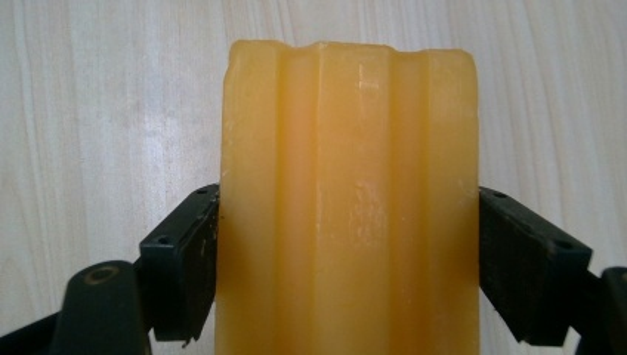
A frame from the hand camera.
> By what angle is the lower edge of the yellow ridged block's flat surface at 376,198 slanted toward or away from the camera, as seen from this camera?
0°
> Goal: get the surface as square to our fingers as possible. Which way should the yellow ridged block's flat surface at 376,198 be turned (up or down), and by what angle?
turn it 22° down
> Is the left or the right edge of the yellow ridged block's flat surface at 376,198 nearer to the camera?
the left edge
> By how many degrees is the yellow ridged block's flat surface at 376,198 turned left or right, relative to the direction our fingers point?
6° right
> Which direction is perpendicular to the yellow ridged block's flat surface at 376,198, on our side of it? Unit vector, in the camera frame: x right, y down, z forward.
(0.10, -0.07, -0.99)
